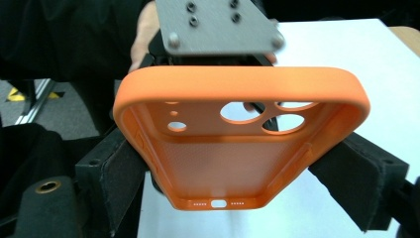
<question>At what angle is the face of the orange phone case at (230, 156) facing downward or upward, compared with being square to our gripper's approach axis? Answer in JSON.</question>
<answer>{"direction": "down", "degrees": 36}</answer>
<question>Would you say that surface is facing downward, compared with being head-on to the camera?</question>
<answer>yep</answer>
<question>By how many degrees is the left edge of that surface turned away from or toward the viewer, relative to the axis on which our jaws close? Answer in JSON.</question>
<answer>{"direction": "toward", "degrees": 1}</answer>
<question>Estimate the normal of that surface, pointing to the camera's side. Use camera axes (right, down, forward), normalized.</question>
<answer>x=0.01, y=0.81, z=-0.58</answer>
